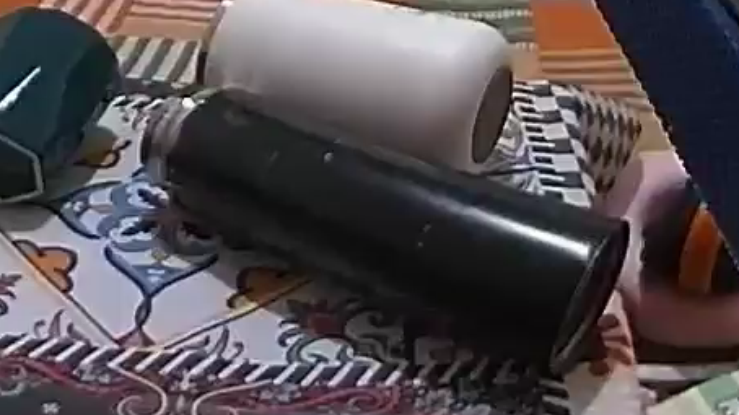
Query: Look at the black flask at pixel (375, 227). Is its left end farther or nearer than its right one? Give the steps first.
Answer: Ends: left (142, 125); right (614, 308)
Axis, right to left (right, down, forward): (-0.83, -0.36, 0.43)
Result: Farther.
